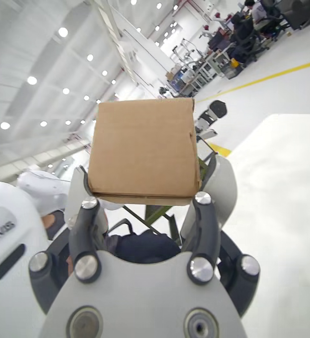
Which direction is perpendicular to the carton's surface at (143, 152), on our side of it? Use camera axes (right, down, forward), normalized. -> (-0.05, -0.27, -0.96)
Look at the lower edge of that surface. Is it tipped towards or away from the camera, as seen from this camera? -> Towards.
